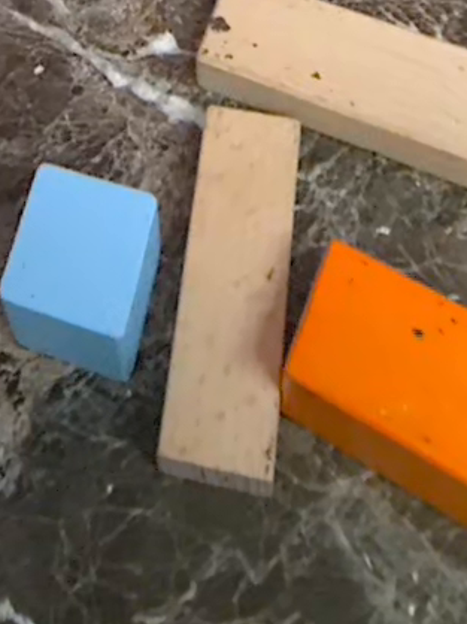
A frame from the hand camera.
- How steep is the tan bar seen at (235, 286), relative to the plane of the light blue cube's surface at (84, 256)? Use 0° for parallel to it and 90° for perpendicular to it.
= 2°
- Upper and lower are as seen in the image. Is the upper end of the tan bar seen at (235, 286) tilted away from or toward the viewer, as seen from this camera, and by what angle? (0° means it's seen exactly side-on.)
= away from the viewer by 19°
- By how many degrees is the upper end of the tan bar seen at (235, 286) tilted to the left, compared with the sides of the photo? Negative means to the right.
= -5
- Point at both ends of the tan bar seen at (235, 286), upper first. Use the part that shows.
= (249, 110) and (219, 488)
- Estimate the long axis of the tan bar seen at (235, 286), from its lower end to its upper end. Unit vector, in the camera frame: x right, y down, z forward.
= x=0.11, y=-0.94, z=0.31
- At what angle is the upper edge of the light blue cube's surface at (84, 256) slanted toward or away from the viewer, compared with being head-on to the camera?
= away from the viewer by 19°
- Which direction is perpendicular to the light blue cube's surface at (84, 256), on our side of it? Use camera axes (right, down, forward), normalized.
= x=0.02, y=-0.28, z=-0.96
